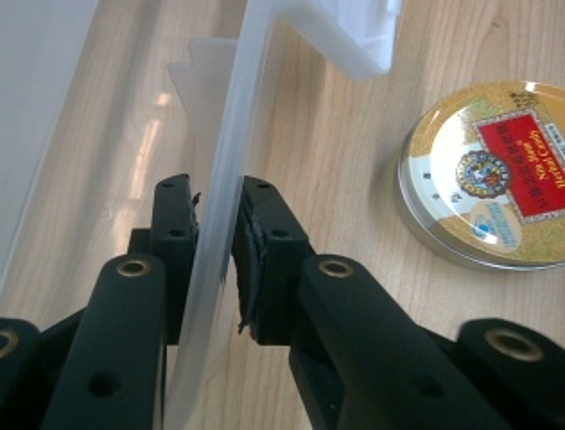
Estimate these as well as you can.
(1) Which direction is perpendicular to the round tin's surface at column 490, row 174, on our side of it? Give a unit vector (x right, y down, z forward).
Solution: (0.02, -0.29, -0.96)
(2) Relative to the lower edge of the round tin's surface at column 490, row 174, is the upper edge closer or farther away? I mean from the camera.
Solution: farther away
